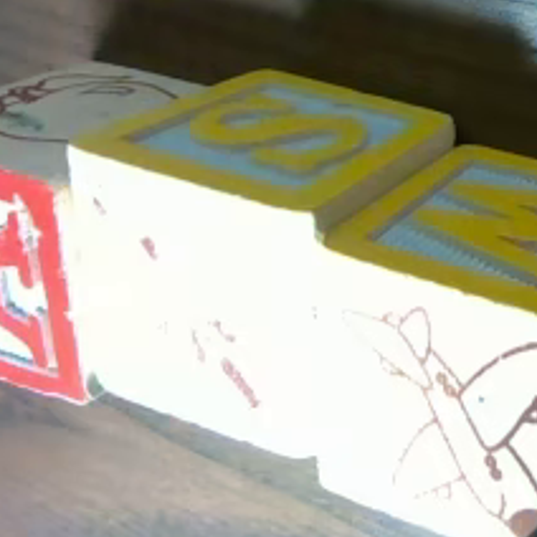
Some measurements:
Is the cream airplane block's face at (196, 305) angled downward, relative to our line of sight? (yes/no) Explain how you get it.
Normal (right, down, forward): [-0.62, 0.41, -0.67]
Result: Yes.
